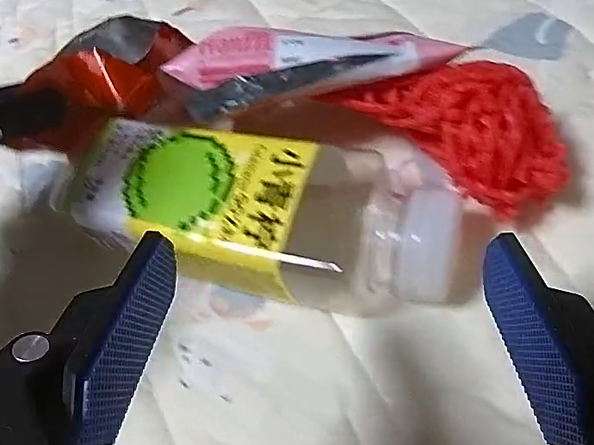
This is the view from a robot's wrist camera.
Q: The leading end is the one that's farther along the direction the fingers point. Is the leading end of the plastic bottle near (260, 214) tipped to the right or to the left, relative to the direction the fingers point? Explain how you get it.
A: Ends: left (65, 154); right (458, 261)
Axis, right to left (right, down, forward): [-0.92, -0.24, 0.30]
Fingers: [0.05, -0.47, 0.88]
Result: to the left
